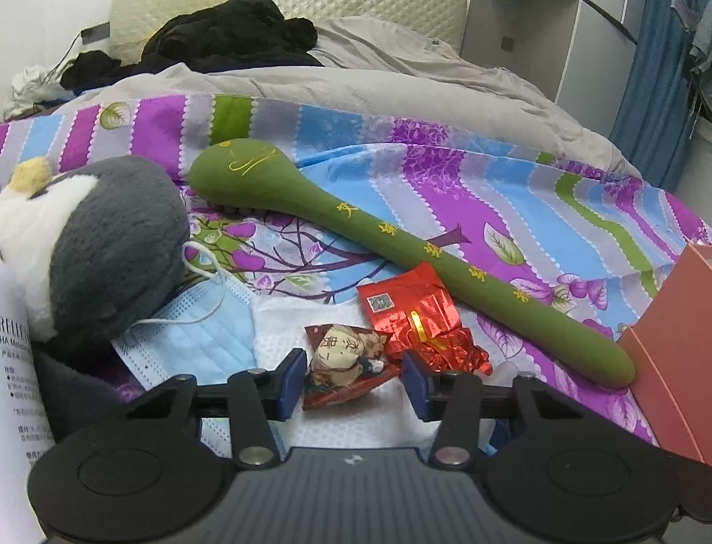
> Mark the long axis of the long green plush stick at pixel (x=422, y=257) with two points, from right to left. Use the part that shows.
(x=632, y=380) and (x=199, y=150)
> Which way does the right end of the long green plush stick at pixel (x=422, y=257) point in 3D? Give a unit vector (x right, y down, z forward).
[0.83, 0.47, -0.31]
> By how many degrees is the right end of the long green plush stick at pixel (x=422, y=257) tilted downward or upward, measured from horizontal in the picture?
Down by 28°.
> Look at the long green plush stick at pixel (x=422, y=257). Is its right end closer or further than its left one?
Closer.
